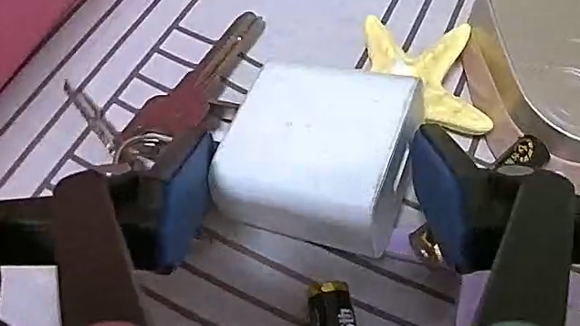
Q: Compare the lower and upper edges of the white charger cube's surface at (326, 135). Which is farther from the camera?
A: The upper edge.
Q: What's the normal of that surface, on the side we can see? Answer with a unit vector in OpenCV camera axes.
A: (-0.14, -0.56, -0.82)
